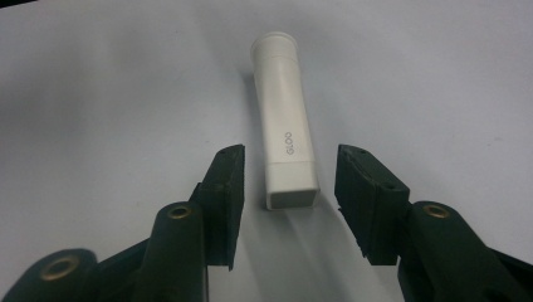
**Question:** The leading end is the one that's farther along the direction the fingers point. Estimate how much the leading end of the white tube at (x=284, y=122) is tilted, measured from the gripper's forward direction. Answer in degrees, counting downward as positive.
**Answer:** -42

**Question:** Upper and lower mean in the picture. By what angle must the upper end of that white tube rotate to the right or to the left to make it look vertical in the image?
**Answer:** turn it 9° to the right

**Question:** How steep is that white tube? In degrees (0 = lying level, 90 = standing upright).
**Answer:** 5°

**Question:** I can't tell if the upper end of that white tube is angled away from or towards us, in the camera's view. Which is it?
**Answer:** away from us

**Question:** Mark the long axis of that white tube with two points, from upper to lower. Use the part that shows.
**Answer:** (x=270, y=33) and (x=297, y=208)

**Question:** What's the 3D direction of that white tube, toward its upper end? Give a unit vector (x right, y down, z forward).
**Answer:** [-0.09, -0.87, 0.49]

